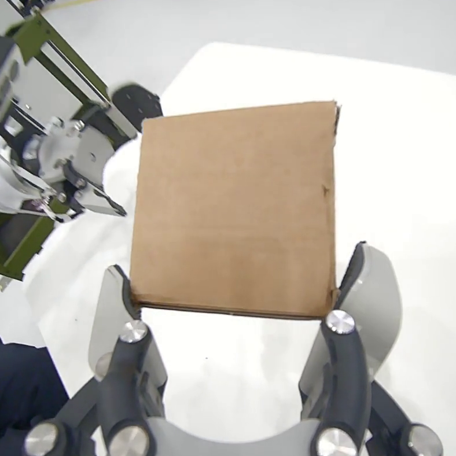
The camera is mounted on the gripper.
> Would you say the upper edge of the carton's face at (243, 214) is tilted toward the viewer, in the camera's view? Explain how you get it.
Normal (right, down, forward): (-0.28, -0.21, -0.94)
Result: No.
